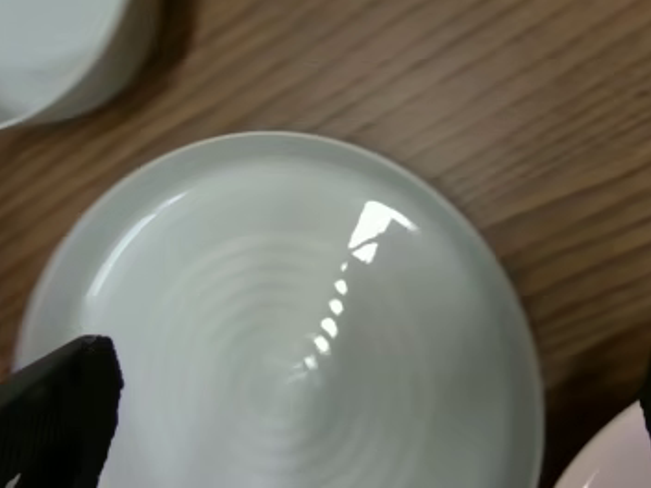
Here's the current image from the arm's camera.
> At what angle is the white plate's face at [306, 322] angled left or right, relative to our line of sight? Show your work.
Normal (right, down, forward): [-0.21, 0.05, -0.98]
Result: Left by 14 degrees.
